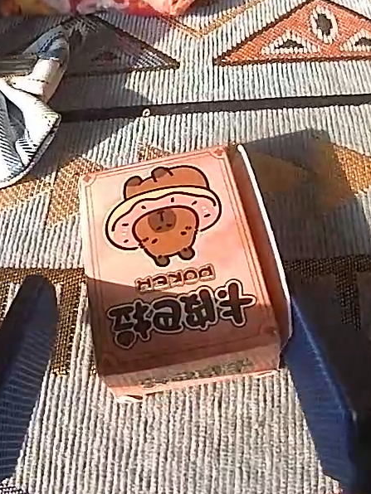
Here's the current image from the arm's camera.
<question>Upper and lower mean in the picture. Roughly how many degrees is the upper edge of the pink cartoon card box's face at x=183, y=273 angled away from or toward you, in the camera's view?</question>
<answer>Away from me by 24 degrees</answer>
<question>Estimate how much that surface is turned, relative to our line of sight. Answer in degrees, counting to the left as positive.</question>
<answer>7</answer>
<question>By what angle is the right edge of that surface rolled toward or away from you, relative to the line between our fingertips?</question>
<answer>Toward me by 8 degrees</answer>
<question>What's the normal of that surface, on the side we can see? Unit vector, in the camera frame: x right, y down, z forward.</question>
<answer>x=-0.10, y=-0.45, z=-0.89</answer>
